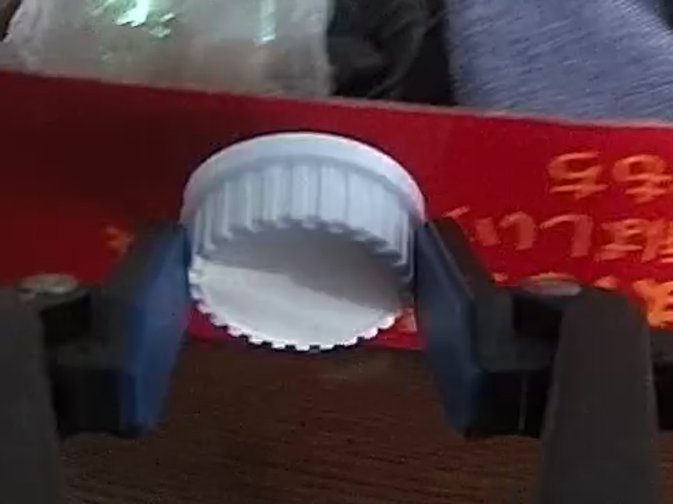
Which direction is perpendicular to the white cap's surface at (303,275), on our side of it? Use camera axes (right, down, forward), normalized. x=-0.05, y=0.68, z=-0.73
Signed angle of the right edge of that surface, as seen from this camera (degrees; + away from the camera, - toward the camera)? -6
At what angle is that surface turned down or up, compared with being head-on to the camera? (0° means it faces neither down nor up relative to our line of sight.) down by 44°
